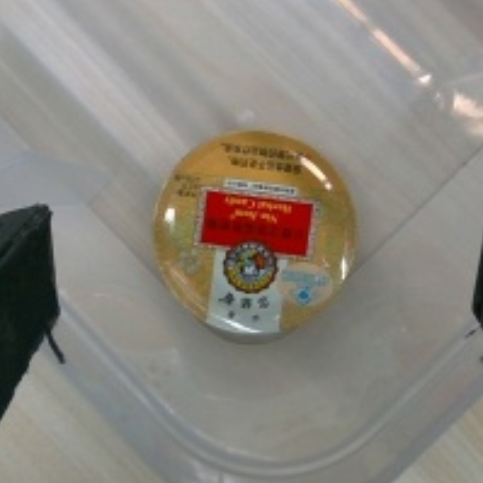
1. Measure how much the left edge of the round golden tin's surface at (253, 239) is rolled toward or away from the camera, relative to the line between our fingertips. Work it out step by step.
Normal (right, down, forward): x=0.02, y=0.08, z=-1.00
Line between the fingertips: x=1.00, y=0.00, z=0.05
Result: Away by 2°
